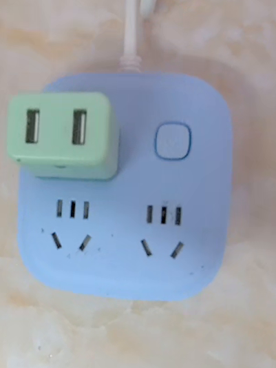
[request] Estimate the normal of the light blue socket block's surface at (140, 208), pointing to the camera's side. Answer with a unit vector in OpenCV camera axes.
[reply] x=-0.04, y=-0.14, z=-0.99
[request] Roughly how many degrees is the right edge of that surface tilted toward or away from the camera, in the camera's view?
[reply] toward by 2 degrees
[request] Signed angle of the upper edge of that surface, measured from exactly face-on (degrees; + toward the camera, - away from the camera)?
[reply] -5
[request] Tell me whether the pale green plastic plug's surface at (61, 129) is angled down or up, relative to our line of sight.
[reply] up
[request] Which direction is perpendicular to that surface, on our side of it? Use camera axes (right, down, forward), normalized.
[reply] x=-0.05, y=-0.12, z=-0.99
